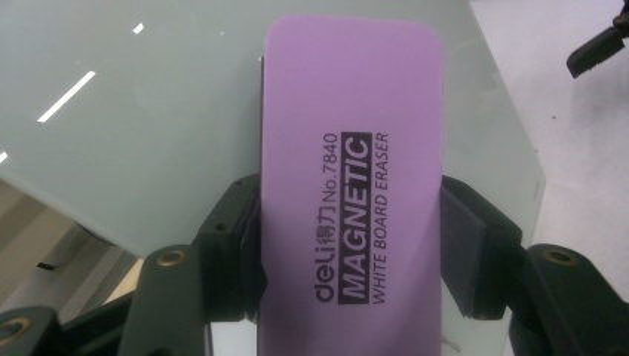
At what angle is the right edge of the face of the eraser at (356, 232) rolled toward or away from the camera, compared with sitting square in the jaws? 4° away
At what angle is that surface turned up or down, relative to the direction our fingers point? 20° up
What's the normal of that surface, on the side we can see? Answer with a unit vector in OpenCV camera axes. (0.06, -0.05, -1.00)
